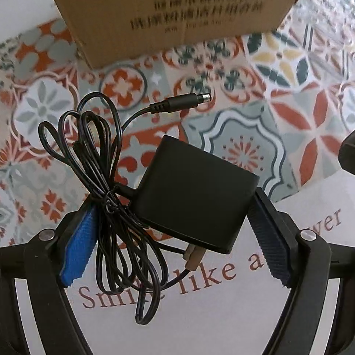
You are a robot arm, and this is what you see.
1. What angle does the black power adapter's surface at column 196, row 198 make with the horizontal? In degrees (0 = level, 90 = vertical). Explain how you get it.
Normal (right, down, forward): (0.15, -0.19, -0.97)
Up: (0.03, -0.10, -0.99)
Result: 9 degrees
